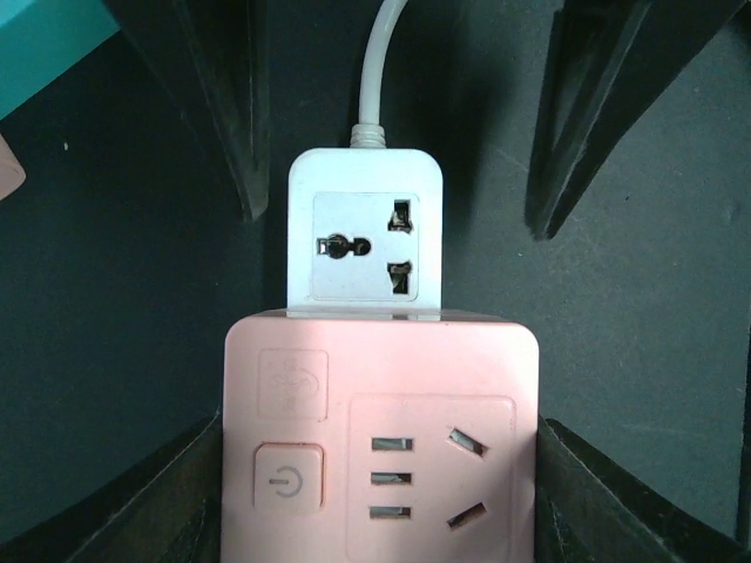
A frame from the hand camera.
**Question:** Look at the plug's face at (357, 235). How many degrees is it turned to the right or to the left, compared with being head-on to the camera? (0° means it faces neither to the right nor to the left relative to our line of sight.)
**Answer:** To the left by 3°

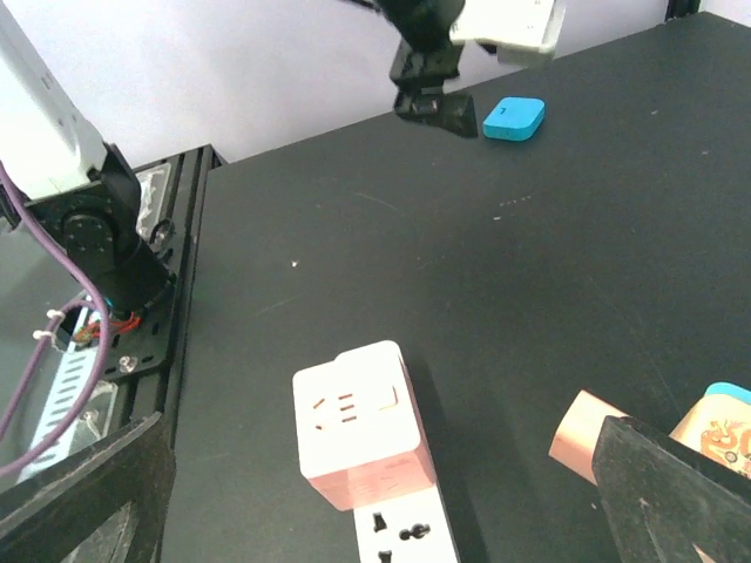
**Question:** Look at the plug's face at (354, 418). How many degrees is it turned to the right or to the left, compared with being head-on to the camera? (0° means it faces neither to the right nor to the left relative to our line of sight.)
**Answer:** To the left by 17°

